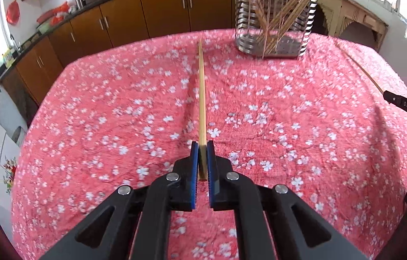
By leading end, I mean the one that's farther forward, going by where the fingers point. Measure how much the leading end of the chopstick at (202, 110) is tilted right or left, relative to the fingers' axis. left by 1°
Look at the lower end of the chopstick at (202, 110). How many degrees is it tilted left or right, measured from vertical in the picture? right by 1°
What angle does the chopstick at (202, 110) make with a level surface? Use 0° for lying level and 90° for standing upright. 2°
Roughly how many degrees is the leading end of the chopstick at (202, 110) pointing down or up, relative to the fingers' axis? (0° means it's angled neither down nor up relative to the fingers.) up by 31°
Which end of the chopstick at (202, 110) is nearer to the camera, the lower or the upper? lower
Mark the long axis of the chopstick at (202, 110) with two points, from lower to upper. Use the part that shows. (203, 180) and (200, 39)
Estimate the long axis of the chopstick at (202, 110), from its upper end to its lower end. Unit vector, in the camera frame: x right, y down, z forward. x=0.02, y=0.82, z=-0.58
